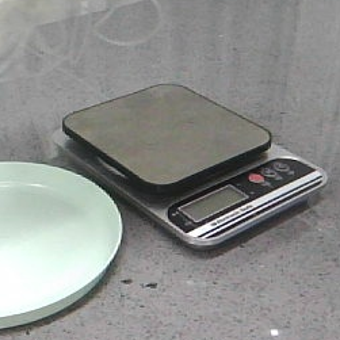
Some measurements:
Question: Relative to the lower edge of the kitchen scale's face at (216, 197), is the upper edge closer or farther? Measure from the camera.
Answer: farther

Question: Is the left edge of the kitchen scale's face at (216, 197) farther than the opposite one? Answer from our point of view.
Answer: no

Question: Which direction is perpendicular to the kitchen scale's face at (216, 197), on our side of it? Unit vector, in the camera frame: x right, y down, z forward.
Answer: [0.12, -0.81, -0.58]

